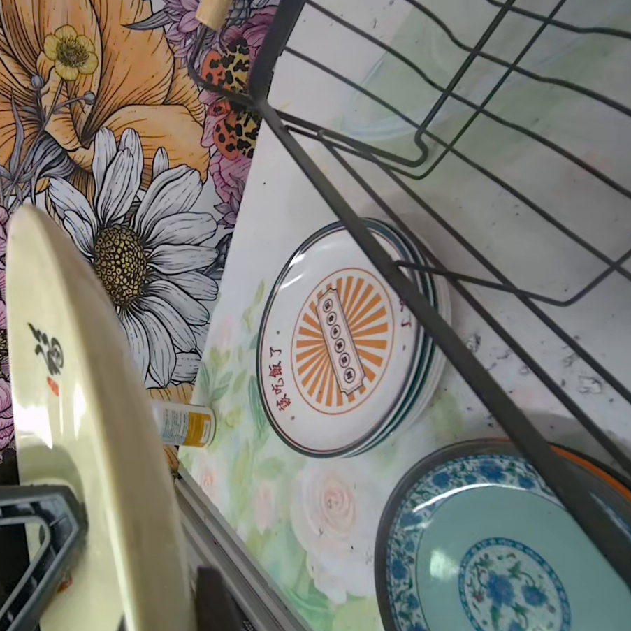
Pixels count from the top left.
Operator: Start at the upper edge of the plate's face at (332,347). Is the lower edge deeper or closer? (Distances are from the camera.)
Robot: Closer
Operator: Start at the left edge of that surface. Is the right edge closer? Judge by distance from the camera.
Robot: Yes
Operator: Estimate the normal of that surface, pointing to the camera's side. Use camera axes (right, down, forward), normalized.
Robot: x=-0.74, y=-0.22, z=-0.64
